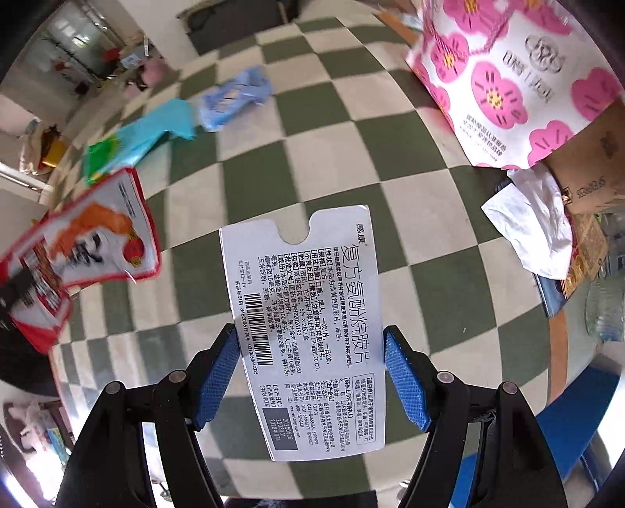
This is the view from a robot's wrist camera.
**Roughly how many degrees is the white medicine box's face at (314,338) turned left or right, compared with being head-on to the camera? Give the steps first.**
Normal (right, down, forward): x=0.01, y=-0.03, z=-1.00
Result: Right by 1°

